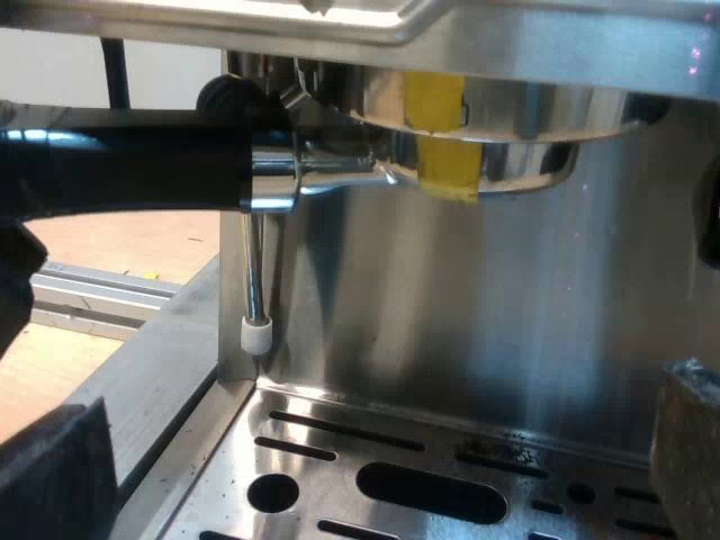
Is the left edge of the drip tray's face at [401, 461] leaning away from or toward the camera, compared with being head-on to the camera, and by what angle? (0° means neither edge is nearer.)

6 degrees toward the camera

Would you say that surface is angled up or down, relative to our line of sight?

Up

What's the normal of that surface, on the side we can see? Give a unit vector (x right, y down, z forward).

(0.04, -0.89, -0.46)

